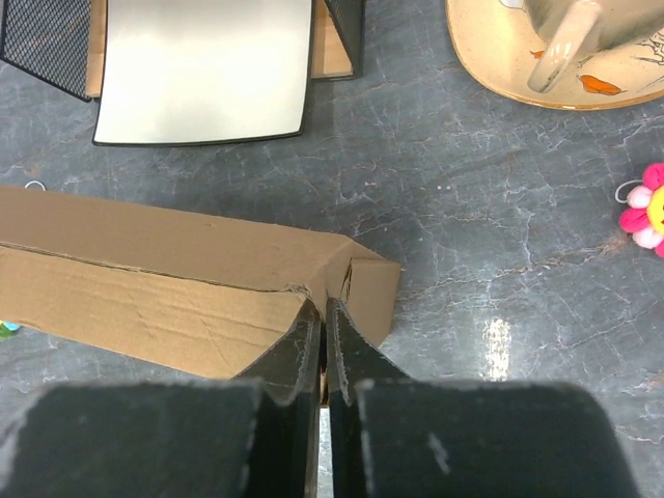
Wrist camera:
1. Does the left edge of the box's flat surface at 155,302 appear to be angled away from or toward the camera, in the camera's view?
away from the camera
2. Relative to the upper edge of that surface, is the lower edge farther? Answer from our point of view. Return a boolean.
true
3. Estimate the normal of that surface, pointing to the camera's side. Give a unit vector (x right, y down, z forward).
(-0.34, 0.28, -0.90)
